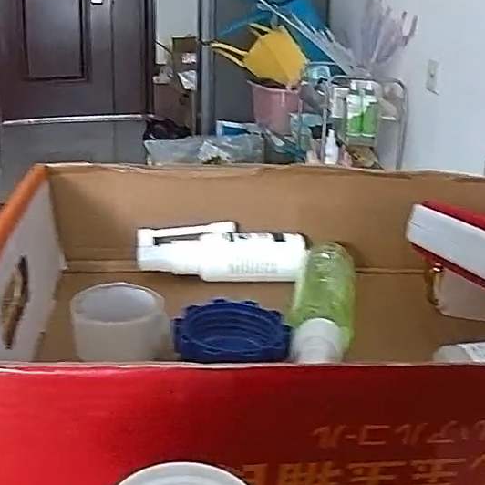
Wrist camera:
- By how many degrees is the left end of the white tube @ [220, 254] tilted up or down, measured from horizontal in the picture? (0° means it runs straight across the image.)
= up by 4°
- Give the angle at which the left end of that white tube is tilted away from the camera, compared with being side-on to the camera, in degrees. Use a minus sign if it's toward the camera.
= 4
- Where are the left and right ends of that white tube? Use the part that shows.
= [135, 249] and [306, 261]
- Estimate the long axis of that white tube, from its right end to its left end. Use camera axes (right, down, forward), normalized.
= [-1.00, -0.07, 0.03]
